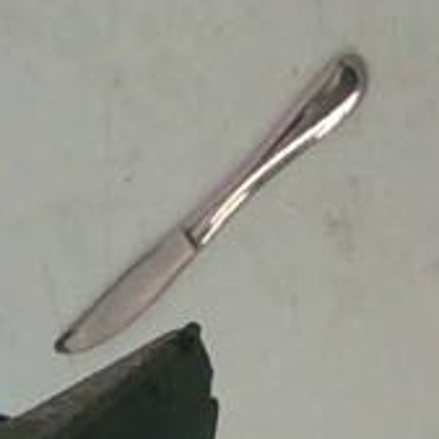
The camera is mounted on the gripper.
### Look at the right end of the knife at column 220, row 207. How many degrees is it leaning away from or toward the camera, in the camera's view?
toward by 38 degrees

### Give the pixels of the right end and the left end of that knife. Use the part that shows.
column 365, row 64 and column 66, row 358

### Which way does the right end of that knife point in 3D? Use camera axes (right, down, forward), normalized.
(0.56, -0.57, -0.60)

